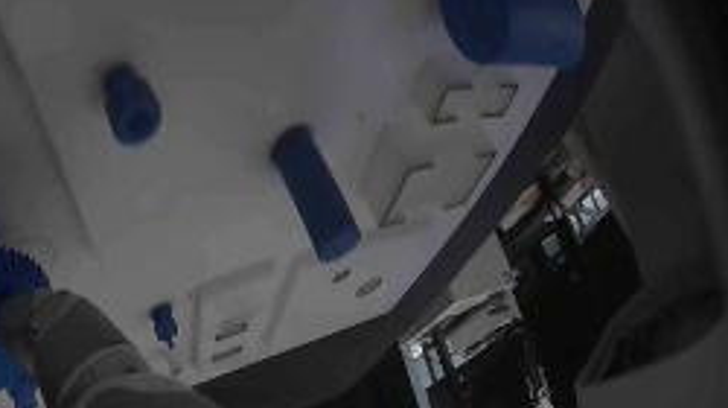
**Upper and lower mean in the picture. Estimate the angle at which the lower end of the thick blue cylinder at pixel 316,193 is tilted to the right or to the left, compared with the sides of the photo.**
Right by 27 degrees

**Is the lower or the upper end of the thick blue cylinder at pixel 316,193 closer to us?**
Lower

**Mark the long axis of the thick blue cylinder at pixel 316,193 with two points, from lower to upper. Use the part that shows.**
344,253 and 284,135

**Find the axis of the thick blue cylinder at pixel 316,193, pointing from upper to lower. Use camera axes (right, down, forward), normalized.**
(0.49, 0.79, -0.37)

